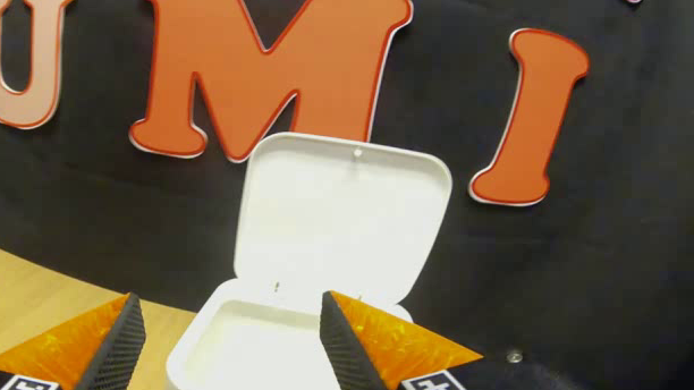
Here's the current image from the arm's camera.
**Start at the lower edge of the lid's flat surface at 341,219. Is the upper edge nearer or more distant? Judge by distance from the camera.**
nearer

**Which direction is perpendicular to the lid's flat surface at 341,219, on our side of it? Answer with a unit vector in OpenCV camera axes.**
x=0.01, y=0.34, z=-0.94

